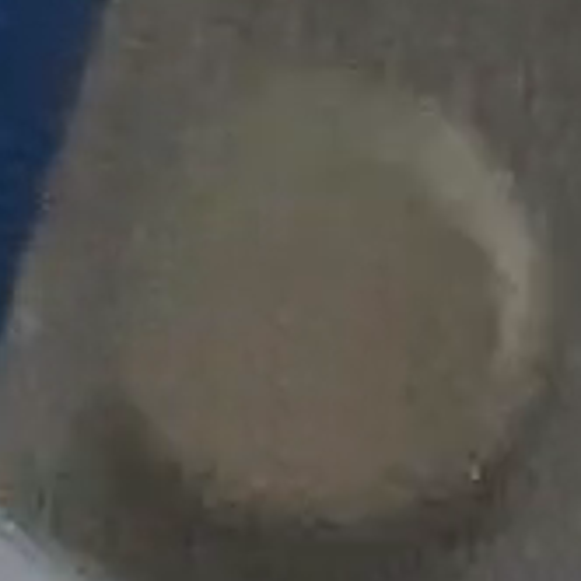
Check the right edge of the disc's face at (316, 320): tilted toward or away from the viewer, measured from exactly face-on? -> toward
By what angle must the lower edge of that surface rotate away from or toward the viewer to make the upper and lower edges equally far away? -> turn it away from the viewer by 4°
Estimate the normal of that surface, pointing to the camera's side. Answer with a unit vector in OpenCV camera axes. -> x=-0.40, y=-0.08, z=-0.91
